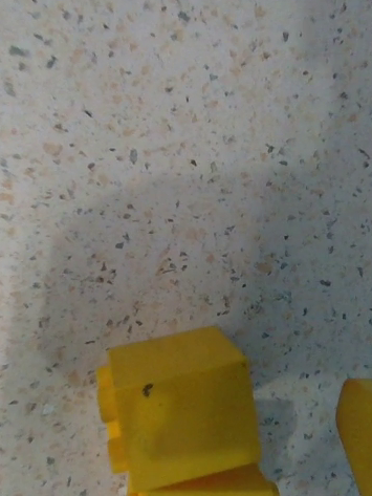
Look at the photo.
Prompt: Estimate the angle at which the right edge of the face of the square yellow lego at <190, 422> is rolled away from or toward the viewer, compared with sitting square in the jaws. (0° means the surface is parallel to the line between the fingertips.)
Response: 7° away from the viewer

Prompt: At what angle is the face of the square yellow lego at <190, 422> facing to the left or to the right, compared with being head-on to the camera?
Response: 13° to the right

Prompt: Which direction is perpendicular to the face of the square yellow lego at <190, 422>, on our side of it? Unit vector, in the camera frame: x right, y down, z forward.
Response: (0.20, 0.06, -0.98)

